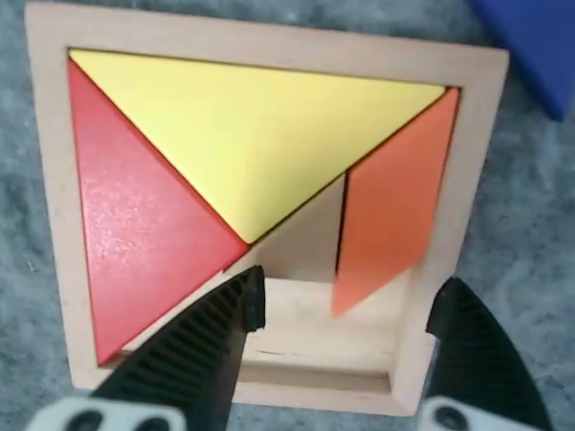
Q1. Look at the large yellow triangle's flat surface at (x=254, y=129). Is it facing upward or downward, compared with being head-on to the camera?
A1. Downward.

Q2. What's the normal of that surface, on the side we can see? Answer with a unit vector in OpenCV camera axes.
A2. [-0.02, 0.36, -0.93]

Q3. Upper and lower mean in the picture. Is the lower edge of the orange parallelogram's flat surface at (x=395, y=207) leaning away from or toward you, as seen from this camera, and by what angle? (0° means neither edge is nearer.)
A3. Away from me by 21 degrees.

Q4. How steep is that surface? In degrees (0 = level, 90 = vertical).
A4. 0 degrees.

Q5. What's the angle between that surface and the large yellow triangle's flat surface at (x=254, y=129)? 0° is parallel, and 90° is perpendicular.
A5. 0 degrees.

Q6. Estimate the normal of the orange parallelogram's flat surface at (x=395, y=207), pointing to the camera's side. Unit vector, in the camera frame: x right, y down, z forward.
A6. [-0.02, 0.36, -0.93]

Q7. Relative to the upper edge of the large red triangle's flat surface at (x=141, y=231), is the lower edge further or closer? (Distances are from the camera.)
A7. Further.

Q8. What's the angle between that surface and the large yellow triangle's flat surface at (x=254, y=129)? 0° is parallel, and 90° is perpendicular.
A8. 0 degrees.

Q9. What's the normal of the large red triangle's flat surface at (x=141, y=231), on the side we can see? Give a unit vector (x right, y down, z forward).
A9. [-0.03, 0.35, -0.93]

